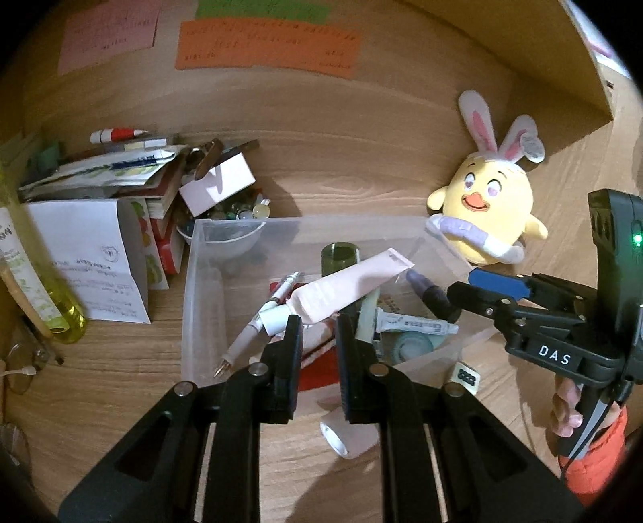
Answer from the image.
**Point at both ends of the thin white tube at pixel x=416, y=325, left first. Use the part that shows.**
x=375, y=319 and x=458, y=330

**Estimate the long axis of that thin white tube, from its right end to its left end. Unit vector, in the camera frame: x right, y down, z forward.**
(-0.98, -0.15, 0.16)

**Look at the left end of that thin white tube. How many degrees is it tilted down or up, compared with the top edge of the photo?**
7° up

